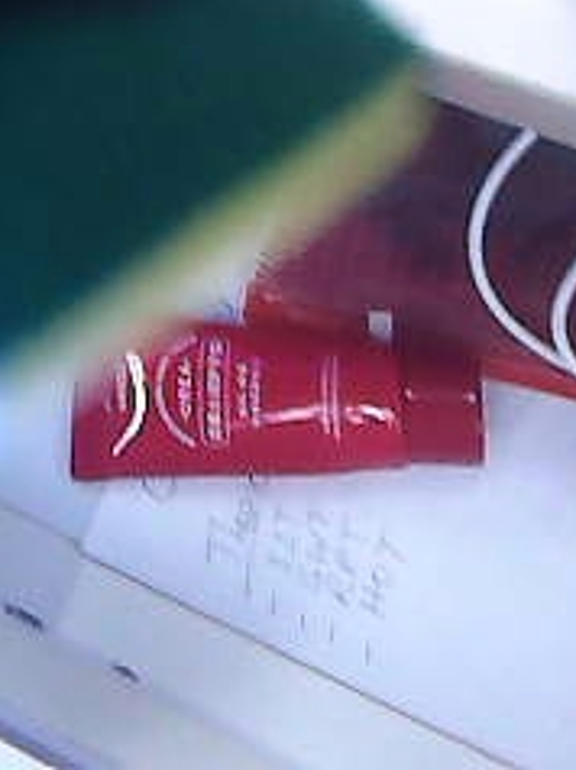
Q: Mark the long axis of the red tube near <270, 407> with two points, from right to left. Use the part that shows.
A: <482, 396> and <69, 417>
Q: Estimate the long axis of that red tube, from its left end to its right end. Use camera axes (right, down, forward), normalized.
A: [0.99, -0.09, -0.10]
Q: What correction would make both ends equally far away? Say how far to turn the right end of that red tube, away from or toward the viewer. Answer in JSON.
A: {"turn": "away", "degrees": 7}
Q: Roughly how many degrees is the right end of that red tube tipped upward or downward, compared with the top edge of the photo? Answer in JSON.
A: {"direction": "up", "degrees": 3}
